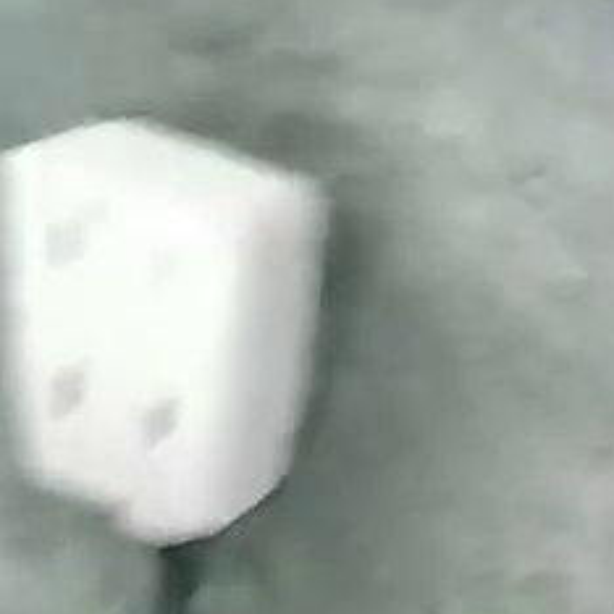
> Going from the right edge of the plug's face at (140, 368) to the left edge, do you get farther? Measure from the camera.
yes
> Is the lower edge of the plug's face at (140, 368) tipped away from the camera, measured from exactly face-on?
yes
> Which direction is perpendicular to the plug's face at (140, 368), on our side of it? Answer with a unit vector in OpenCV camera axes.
(-0.40, 0.28, -0.87)
